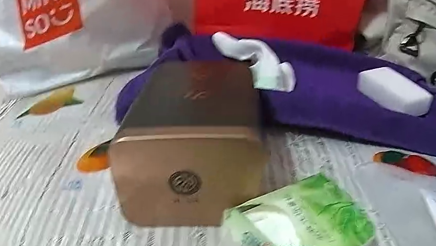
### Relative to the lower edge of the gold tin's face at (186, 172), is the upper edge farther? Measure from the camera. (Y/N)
N

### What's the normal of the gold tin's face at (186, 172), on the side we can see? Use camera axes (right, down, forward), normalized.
[-0.02, 0.43, -0.90]

